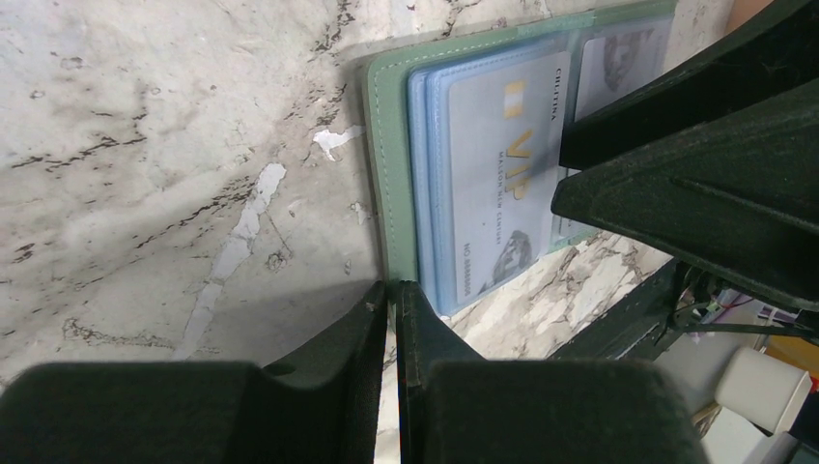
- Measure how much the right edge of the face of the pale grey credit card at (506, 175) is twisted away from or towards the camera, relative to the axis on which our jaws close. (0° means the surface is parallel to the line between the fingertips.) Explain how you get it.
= Normal (right, down, forward): [0.57, 0.38, -0.73]
Line between the fingertips: [1.00, 0.00, 0.00]
Result: 34 deg away from the camera.
